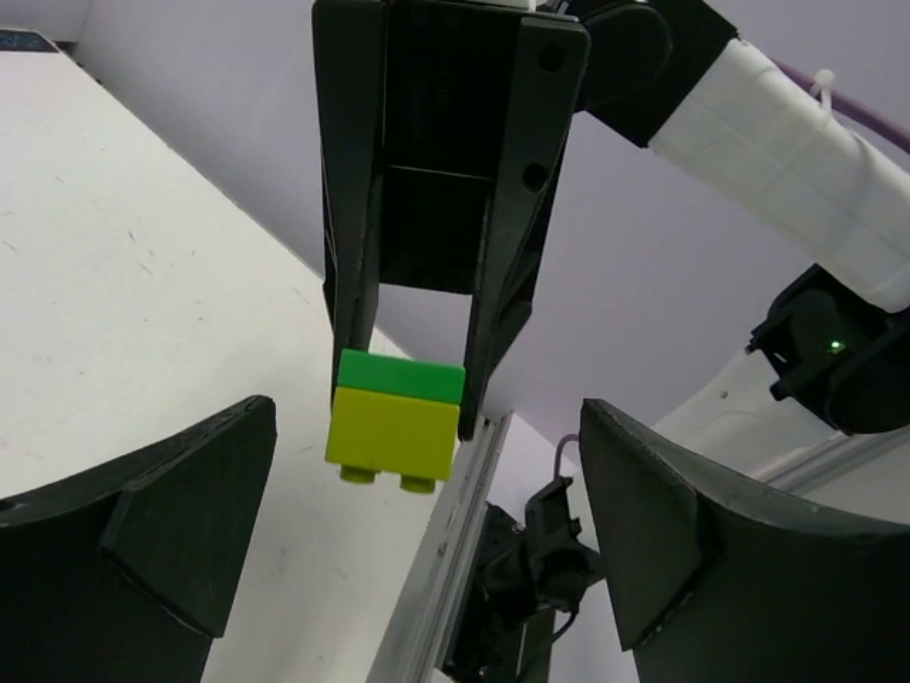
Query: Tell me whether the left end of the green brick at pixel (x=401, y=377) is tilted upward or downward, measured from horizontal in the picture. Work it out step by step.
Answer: Ends: left (x=339, y=368); right (x=463, y=387)
Result: Up.
